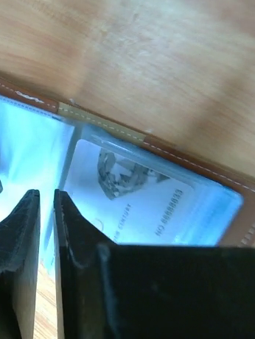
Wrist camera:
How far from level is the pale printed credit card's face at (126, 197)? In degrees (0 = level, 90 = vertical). 2 degrees.
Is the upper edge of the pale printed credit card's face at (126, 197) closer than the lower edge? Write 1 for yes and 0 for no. 1
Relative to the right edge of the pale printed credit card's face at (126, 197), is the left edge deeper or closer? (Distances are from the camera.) Deeper.
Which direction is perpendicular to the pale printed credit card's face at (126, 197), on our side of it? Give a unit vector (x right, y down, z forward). [-0.29, 0.32, -0.90]
